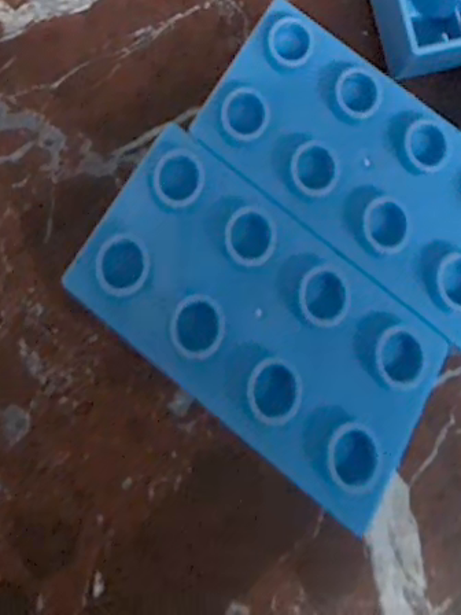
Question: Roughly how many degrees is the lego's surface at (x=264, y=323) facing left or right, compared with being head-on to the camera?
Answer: 7 degrees right.

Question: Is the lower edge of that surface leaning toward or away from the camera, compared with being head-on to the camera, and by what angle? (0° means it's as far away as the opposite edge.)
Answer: 6 degrees toward the camera.

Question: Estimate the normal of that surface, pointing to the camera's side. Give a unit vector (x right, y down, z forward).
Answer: [0.09, -0.11, -0.99]

